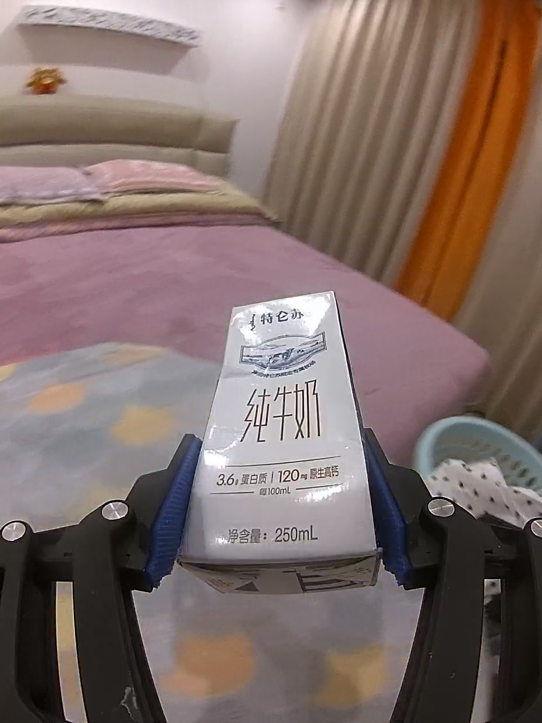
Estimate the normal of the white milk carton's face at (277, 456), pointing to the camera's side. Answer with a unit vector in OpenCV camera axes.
[-0.20, -0.77, -0.61]
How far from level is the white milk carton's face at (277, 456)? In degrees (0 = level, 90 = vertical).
26 deg
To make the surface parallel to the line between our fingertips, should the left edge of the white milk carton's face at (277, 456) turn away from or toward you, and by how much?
Turn it toward me by 11 deg
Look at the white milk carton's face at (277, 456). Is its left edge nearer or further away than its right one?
Further away
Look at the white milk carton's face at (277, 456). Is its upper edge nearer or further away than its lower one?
Further away
